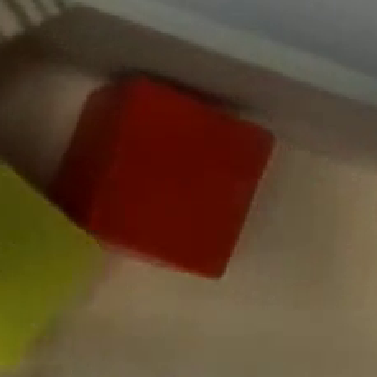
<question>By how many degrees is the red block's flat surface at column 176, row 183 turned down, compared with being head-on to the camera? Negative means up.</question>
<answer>7</answer>
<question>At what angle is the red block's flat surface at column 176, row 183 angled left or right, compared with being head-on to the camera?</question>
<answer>22° right</answer>
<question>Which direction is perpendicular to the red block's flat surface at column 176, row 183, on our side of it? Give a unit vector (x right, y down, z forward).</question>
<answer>(0.39, 0.11, -0.92)</answer>
